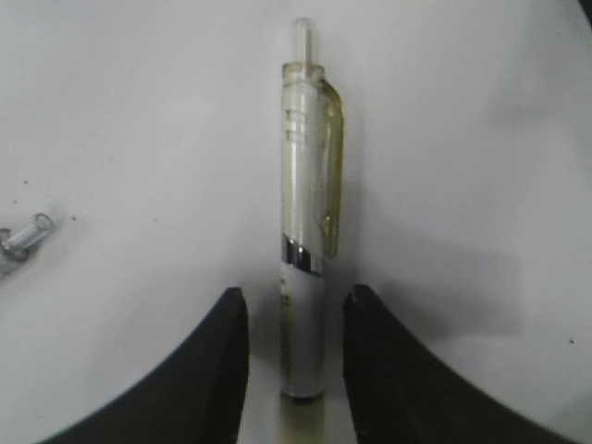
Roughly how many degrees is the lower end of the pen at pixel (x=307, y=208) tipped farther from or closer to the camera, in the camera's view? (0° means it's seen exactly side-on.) farther from the camera by 3°
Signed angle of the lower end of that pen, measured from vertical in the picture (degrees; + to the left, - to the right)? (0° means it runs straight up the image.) 1
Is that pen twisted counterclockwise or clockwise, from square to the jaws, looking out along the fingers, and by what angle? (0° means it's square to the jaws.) clockwise by 2°
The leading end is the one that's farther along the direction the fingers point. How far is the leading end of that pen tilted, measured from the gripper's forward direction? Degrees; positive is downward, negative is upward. -68
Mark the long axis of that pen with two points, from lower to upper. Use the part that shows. (x=302, y=399) and (x=312, y=19)
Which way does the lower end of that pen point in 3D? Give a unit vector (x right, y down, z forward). x=-0.02, y=1.00, z=0.07
